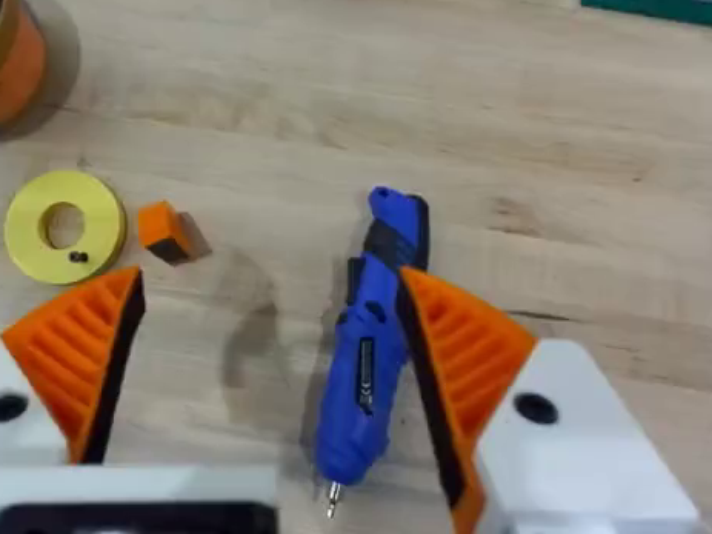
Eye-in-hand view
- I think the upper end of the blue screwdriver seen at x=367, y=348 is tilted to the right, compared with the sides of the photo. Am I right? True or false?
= true
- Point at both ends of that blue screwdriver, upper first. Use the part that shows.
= x=399, y=189 and x=333, y=518
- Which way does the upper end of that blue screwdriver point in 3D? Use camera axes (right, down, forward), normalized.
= x=0.20, y=-0.96, z=0.20
